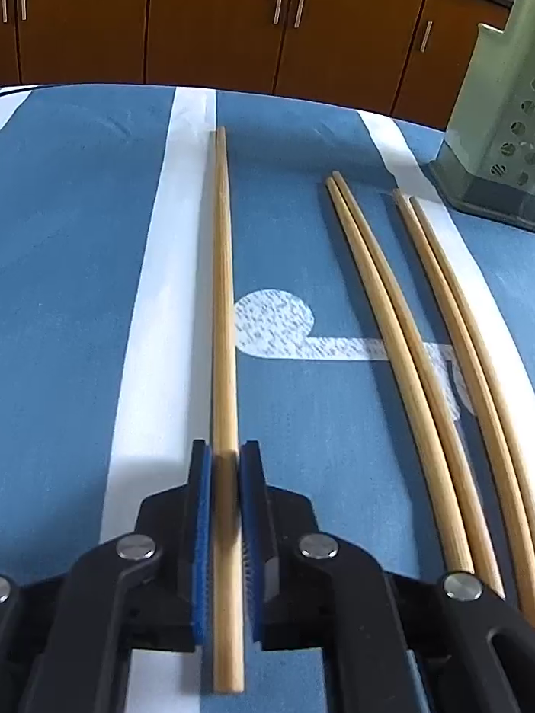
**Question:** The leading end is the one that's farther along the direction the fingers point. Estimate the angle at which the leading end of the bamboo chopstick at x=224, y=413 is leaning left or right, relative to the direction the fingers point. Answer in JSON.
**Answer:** {"direction": "left", "degrees": 1}

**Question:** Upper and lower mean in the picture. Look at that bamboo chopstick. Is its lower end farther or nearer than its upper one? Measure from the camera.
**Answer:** Nearer

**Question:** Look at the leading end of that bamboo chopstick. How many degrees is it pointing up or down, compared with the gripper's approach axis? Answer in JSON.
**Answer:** {"direction": "up", "degrees": 35}

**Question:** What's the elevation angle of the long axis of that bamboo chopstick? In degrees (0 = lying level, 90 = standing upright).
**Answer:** 1°

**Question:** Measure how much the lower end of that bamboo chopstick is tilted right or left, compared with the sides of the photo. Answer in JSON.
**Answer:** {"direction": "right", "degrees": 1}

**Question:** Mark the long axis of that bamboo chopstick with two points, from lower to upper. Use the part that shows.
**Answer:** x=229, y=695 and x=220, y=129

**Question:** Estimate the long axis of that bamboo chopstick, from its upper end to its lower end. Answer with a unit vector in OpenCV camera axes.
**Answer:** x=0.07, y=0.79, z=-0.61

